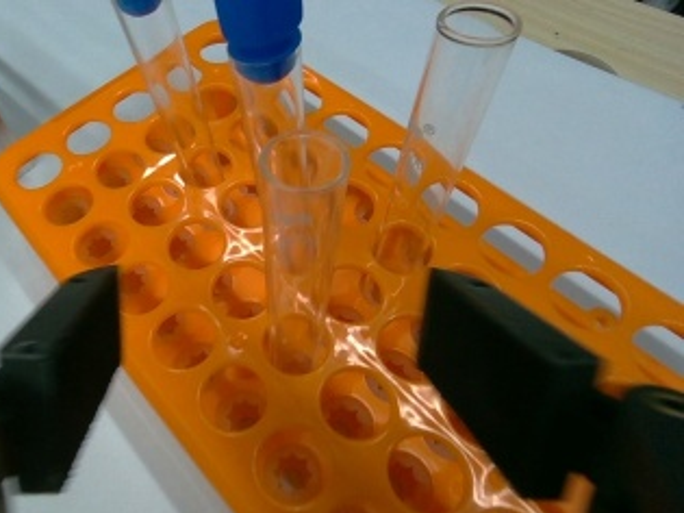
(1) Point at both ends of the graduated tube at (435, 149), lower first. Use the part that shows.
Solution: (393, 271) and (486, 3)
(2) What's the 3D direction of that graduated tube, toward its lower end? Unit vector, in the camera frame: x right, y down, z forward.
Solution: [-0.08, 0.53, 0.84]
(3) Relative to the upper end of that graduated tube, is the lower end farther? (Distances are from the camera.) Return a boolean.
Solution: true
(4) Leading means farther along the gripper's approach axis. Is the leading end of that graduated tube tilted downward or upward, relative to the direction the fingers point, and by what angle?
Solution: 50° downward
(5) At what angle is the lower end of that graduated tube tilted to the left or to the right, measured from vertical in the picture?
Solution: 19° to the left
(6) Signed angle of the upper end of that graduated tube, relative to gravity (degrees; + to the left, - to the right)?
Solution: 2
